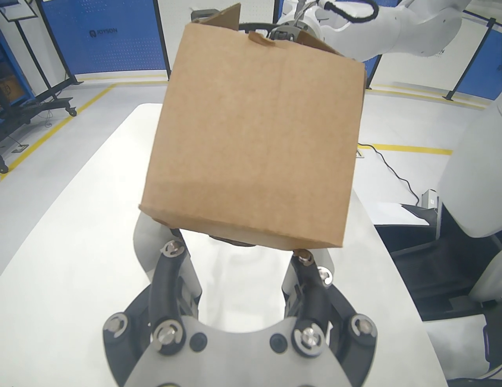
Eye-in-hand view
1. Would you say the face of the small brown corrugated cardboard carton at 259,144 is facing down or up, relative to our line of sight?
up
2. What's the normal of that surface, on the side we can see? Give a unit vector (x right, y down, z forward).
x=0.08, y=-0.14, z=-0.99
